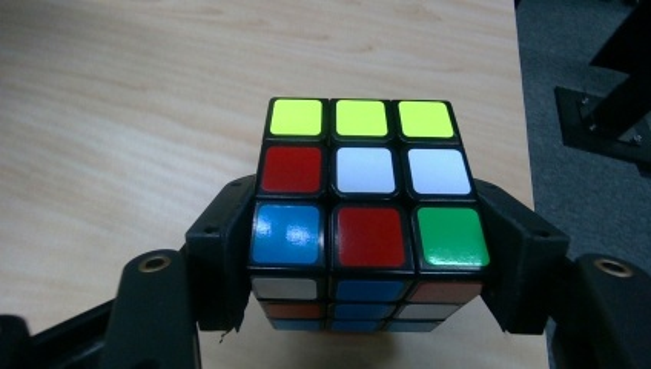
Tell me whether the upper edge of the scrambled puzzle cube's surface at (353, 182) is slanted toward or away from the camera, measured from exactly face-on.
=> Away.
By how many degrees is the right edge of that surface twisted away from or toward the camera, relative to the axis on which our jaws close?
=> 0 degrees.
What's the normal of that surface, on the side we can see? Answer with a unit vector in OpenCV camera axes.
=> x=0.01, y=-0.53, z=-0.85
